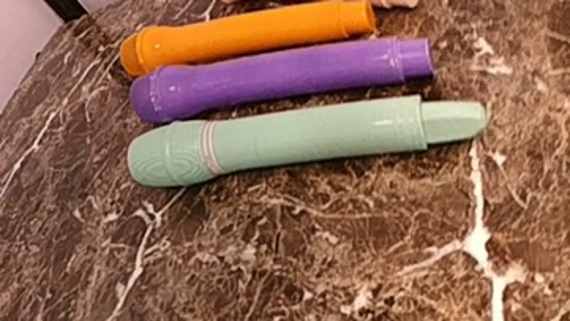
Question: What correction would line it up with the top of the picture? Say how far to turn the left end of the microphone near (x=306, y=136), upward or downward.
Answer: Turn it 8 deg up

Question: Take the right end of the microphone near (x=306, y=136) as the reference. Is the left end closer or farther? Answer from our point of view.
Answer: Farther

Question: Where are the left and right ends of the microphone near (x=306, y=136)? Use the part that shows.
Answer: (x=129, y=166) and (x=486, y=118)

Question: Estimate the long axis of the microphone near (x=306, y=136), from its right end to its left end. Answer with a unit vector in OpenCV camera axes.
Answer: (-0.94, 0.13, 0.33)

